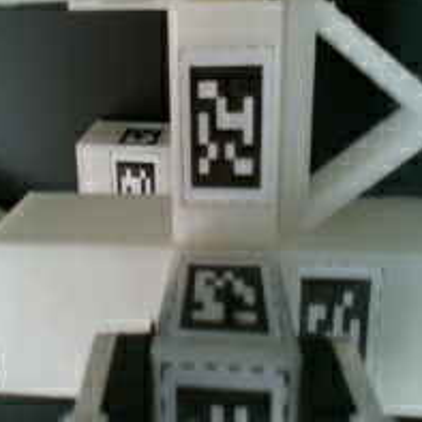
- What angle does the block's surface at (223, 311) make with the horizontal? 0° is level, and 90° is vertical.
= 83°.
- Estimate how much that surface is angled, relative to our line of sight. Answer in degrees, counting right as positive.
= 3
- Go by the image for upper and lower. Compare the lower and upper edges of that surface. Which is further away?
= Upper.
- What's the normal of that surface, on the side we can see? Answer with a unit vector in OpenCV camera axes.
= x=0.01, y=-0.91, z=-0.42
